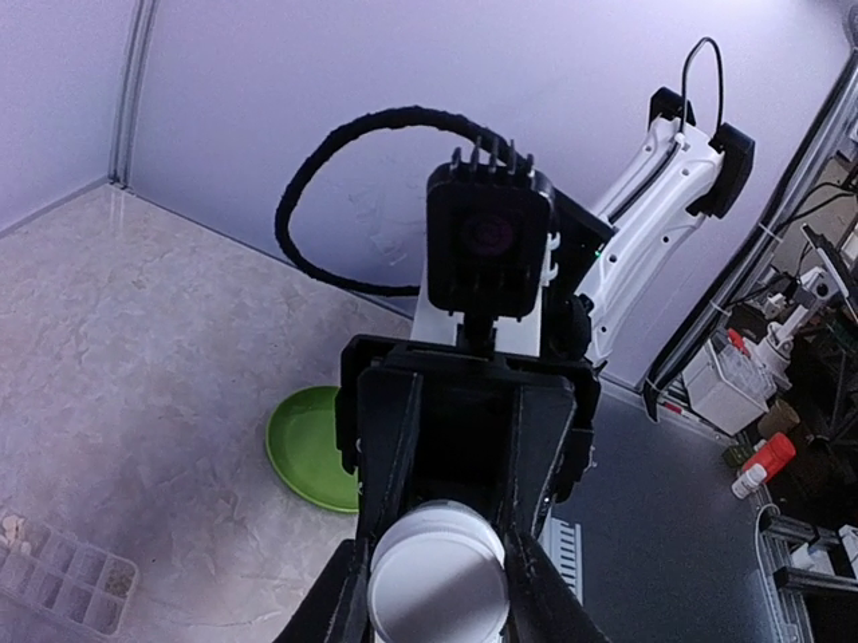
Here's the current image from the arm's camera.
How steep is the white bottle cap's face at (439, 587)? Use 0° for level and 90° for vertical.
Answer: 38°
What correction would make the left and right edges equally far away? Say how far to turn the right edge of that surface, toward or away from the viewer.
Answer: turn it toward the viewer by 4°
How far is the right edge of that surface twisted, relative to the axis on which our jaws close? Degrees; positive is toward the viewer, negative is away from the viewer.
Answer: -3
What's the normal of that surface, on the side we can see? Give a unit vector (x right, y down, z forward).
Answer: x=0.04, y=-0.35, z=-0.93
